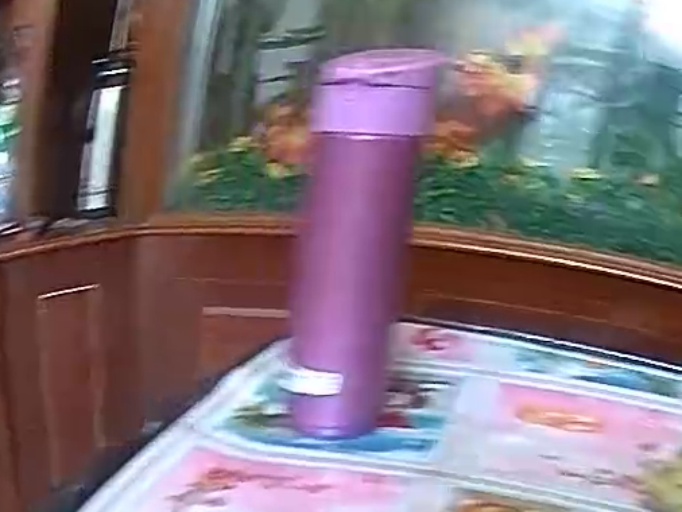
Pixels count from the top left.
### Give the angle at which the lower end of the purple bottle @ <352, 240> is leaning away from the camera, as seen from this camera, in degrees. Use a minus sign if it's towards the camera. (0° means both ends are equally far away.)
11

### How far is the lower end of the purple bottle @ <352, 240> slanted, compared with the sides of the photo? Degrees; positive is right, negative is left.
-8

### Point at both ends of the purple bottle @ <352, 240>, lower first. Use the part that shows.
<332, 437> and <386, 48>

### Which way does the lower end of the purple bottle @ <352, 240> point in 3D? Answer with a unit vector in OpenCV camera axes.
[-0.07, 0.98, 0.19]

